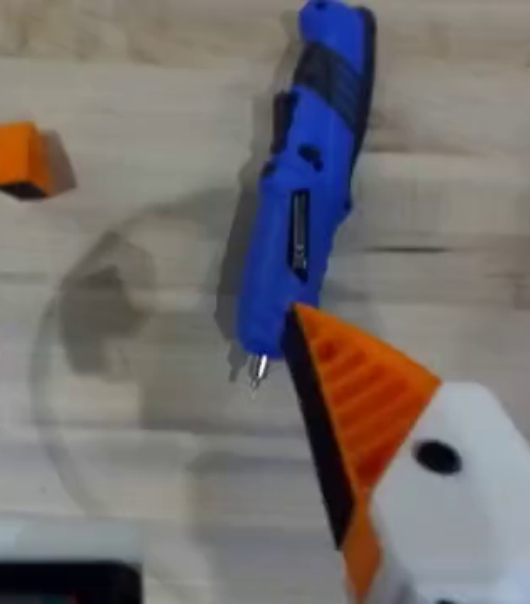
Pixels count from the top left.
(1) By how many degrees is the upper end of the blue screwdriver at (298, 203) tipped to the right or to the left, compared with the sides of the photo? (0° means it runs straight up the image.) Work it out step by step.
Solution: Ends: upper (356, 3); lower (247, 379)
Result: to the right by 16 degrees
